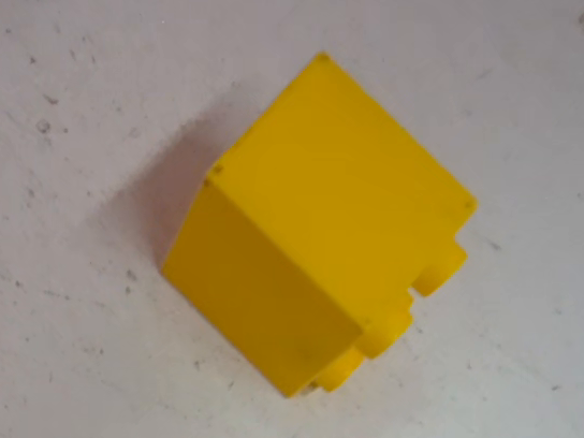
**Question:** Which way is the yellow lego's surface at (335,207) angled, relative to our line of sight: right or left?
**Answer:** Right

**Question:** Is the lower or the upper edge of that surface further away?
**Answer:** The upper edge

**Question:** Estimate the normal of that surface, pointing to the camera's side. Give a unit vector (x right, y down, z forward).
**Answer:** x=0.37, y=-0.48, z=-0.79

